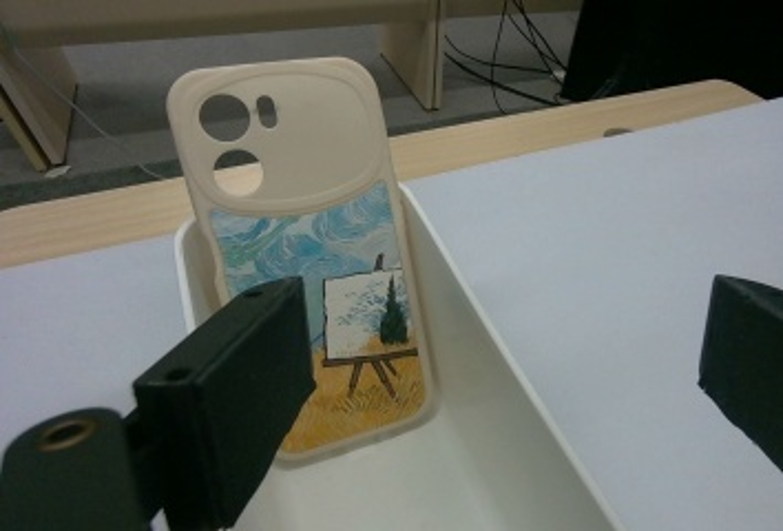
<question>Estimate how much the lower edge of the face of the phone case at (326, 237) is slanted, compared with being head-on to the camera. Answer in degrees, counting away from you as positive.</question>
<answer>5</answer>
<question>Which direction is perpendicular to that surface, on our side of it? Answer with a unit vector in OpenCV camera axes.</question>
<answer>[0.20, 0.14, -0.97]</answer>
